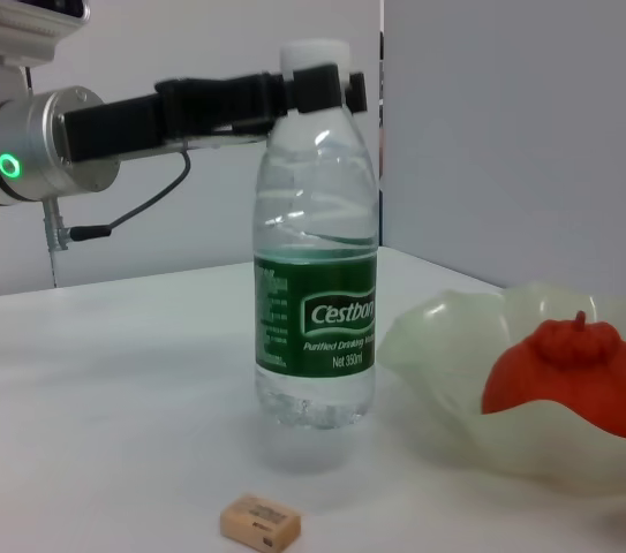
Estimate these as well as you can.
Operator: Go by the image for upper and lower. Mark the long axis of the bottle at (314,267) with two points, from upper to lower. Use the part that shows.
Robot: (317,105) and (312,427)
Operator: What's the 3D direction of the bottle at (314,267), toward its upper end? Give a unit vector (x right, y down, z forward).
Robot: [0.01, -0.98, -0.20]
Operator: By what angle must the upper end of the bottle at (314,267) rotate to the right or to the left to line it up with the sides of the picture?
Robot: Turn it 1 degree left.
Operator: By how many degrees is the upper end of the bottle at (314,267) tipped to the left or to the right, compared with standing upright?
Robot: 2 degrees right.
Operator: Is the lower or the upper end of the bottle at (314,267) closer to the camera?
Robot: Upper.
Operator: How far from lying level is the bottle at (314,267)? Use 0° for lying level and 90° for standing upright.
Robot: 86 degrees.
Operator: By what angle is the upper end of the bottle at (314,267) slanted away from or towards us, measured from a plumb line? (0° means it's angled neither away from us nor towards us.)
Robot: 4 degrees away.
